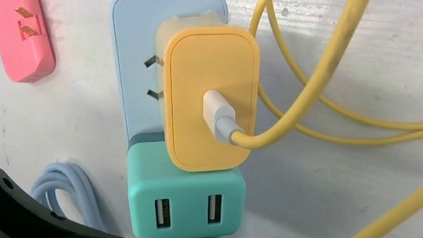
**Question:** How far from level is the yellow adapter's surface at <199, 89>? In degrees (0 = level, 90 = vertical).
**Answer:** 39 degrees

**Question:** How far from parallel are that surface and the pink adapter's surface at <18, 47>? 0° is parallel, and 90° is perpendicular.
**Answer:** 36 degrees

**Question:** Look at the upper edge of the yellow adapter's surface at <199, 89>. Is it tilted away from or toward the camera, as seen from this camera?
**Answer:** toward

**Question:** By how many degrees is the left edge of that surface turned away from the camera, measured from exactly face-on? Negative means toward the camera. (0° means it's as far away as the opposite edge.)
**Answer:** -2

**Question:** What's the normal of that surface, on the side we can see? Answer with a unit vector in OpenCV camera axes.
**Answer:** (0.06, 0.28, -0.96)

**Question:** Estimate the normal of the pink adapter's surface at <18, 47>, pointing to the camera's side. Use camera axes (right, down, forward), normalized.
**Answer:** (-0.51, 0.08, -0.86)

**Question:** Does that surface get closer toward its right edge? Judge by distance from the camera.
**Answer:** yes

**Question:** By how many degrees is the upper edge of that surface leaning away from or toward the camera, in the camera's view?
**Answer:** toward by 2 degrees

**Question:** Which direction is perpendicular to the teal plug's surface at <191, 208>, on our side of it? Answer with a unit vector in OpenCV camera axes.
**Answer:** (0.11, 0.20, -0.97)

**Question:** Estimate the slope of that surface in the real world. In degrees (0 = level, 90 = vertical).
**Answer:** 40 degrees

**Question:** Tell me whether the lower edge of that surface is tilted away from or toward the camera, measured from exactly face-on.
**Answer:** away

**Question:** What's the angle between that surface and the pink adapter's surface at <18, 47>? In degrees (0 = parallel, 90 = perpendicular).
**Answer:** 37 degrees

